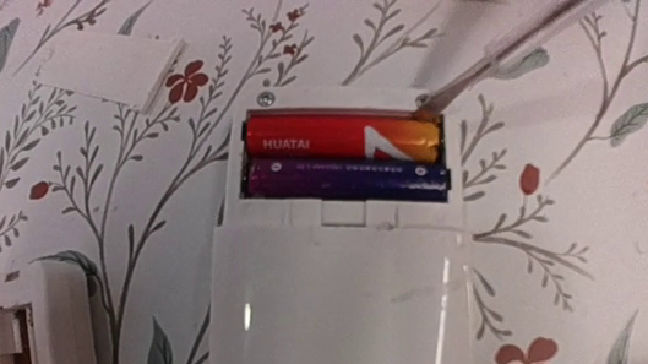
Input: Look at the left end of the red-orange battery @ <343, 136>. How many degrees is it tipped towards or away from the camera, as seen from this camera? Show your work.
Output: Ends: left <246, 136>; right <440, 142>
Axis, right to left (right, down, forward): x=-1.00, y=-0.03, z=0.04
Result: 0 degrees
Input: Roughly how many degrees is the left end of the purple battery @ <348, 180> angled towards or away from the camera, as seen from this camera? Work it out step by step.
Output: Ends: left <248, 179>; right <447, 186>
Axis, right to left (right, down, forward): x=-1.00, y=-0.03, z=0.06
Result: 0 degrees
